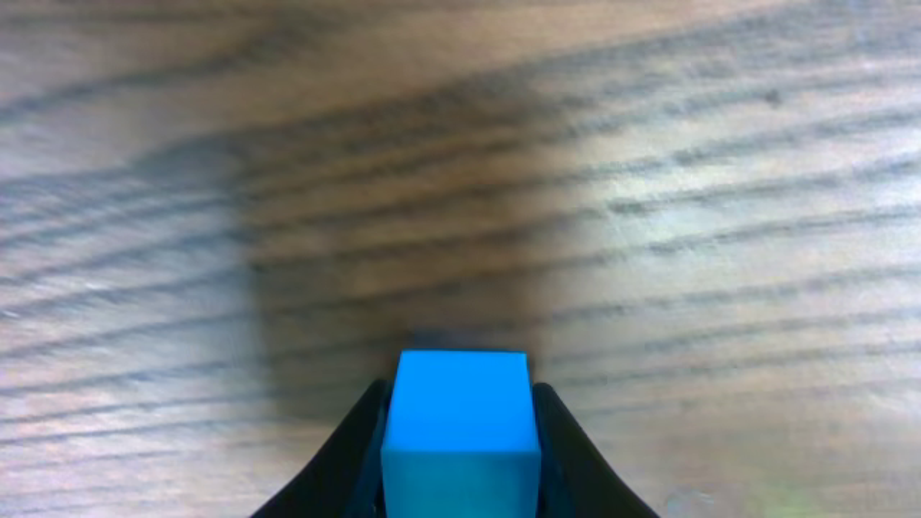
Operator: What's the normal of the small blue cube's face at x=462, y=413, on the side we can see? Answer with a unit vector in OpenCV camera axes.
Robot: (0.01, -0.88, -0.47)
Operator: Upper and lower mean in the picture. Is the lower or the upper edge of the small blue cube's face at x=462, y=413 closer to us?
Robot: lower
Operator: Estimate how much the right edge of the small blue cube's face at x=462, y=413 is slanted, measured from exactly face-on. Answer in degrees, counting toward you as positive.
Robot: -1
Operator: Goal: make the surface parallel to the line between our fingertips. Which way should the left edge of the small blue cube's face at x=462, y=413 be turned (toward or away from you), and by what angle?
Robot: turn it toward me by 1 deg
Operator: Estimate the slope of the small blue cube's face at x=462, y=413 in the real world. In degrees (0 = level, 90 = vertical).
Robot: 87 deg
